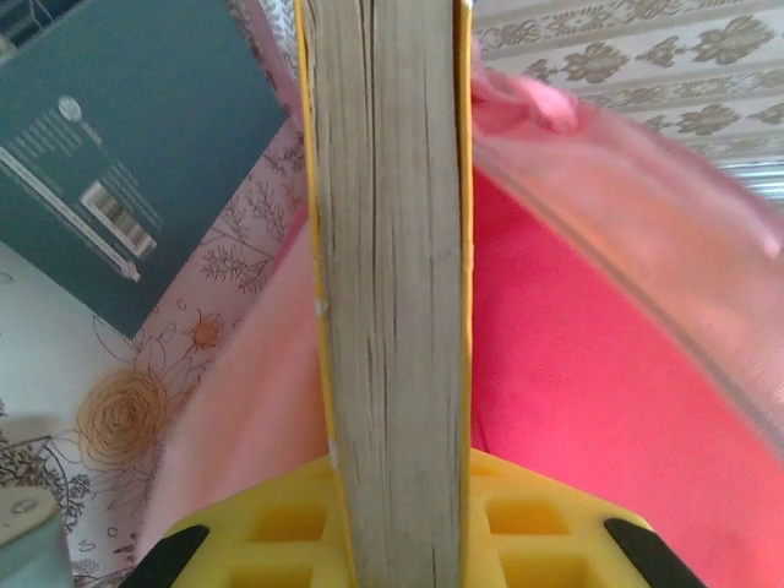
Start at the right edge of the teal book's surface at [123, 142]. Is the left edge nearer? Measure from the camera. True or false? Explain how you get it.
Normal (right, down, forward): x=0.90, y=0.05, z=-0.43
Result: true

